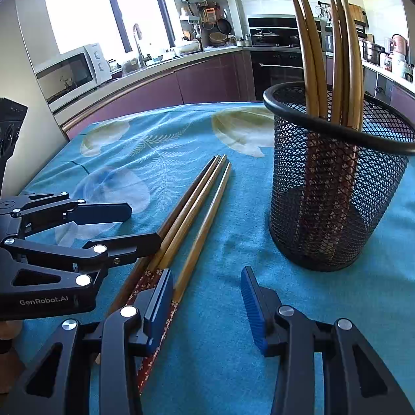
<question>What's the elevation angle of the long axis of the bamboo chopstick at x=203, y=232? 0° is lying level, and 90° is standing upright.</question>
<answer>0°.</answer>
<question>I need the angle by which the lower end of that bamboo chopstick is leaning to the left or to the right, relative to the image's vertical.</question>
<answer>22° to the left.</answer>
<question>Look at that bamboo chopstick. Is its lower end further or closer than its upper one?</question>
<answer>Closer.</answer>
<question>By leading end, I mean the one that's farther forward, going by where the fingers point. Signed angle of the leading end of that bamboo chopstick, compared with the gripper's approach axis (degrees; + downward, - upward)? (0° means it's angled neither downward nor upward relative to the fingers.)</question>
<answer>-39</answer>
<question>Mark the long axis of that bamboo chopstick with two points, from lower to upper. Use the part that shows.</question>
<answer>x=174, y=301 and x=231, y=163</answer>
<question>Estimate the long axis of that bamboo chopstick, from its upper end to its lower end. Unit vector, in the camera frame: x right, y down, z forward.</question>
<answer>x=-0.31, y=0.72, z=-0.62</answer>
